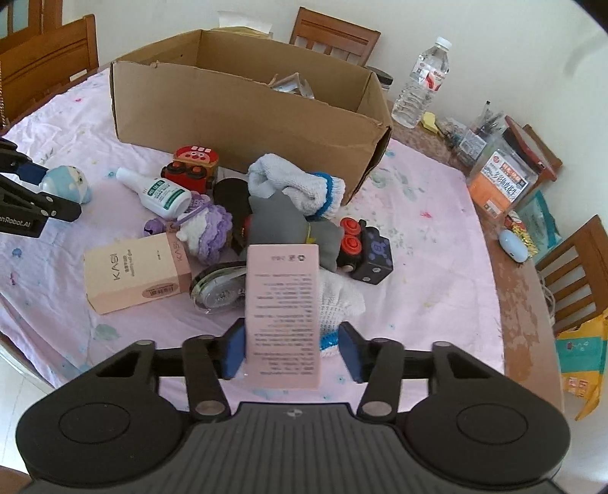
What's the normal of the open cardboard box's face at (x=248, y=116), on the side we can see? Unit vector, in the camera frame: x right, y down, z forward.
[-0.19, 0.76, -0.62]
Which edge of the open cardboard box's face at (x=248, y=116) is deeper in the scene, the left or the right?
Left.
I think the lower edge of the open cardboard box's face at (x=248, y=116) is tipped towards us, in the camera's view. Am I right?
No.
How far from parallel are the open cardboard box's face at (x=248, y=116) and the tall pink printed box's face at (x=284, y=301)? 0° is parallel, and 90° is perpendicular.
74 degrees.
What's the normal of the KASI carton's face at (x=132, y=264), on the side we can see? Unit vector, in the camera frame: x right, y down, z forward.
[0.30, -0.60, -0.75]
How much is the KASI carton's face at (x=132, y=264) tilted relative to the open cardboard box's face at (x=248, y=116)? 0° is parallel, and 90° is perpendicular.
88 degrees.
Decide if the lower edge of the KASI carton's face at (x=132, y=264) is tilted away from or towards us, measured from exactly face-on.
Towards.
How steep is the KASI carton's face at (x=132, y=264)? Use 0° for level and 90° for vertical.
1 degree.
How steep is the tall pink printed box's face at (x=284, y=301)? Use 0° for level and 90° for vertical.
20 degrees.
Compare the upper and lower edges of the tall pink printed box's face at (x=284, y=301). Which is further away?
Upper.
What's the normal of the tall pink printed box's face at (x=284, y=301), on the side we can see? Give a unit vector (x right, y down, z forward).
[0.06, -0.38, -0.92]
